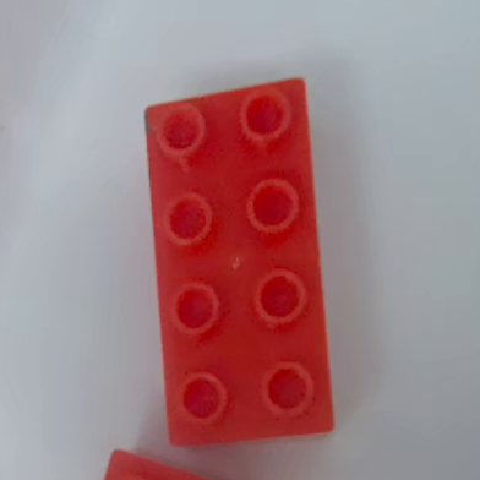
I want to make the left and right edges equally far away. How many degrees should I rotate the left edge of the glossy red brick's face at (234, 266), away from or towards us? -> turn it 7° towards us
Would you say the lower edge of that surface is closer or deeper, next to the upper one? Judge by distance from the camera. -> closer
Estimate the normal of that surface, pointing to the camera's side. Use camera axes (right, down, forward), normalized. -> [-0.12, -0.26, -0.96]
